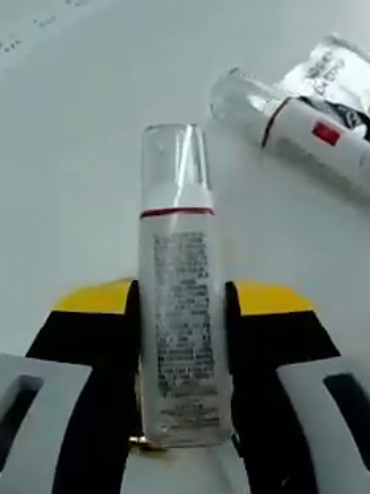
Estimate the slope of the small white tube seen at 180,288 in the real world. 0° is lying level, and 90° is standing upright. 2 degrees.
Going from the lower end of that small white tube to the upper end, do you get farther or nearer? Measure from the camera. Farther.
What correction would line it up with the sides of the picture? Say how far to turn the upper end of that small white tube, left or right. Turn it 3 degrees right.
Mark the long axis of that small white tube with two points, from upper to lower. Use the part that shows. 172,125 and 188,446
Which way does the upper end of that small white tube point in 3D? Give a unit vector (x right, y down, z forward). (-0.06, -0.96, 0.27)
